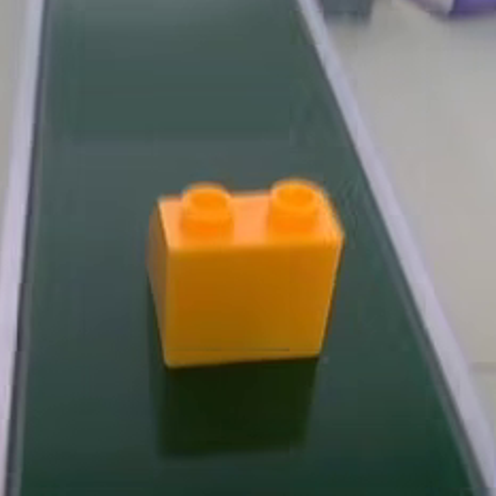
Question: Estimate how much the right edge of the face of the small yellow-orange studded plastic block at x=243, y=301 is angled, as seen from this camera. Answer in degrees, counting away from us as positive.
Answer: 12

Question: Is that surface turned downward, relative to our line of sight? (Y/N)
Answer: Y

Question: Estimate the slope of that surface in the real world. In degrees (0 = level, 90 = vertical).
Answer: 86°

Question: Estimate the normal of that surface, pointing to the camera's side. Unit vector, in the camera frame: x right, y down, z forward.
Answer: (0.18, 0.52, -0.83)

